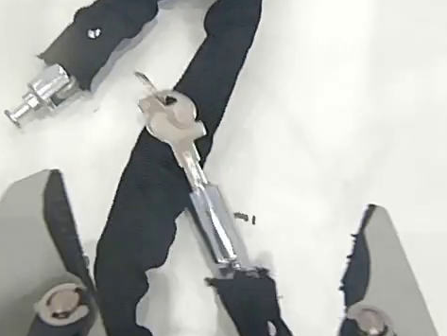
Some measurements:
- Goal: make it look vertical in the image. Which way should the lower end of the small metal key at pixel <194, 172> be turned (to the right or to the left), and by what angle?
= Turn it left by 22°.
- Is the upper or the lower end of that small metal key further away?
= Upper.
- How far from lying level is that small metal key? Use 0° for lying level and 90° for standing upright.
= 5°.
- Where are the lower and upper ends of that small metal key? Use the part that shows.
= <235, 273> and <152, 67>
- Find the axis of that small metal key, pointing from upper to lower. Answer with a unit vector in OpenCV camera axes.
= x=0.37, y=0.91, z=-0.16
